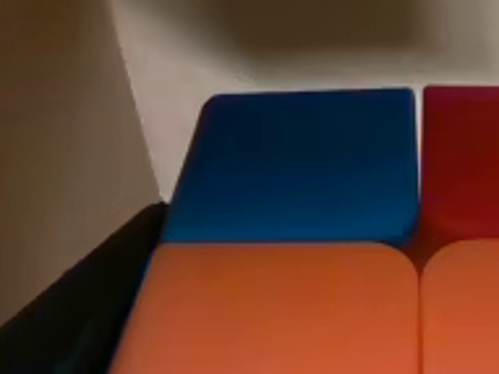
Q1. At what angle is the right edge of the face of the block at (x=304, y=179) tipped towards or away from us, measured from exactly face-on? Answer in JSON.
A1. {"direction": "towards", "degrees": 7}

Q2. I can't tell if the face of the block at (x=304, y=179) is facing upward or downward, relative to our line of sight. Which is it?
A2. up

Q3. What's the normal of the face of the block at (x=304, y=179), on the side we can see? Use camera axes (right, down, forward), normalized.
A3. (-0.12, -0.70, -0.71)

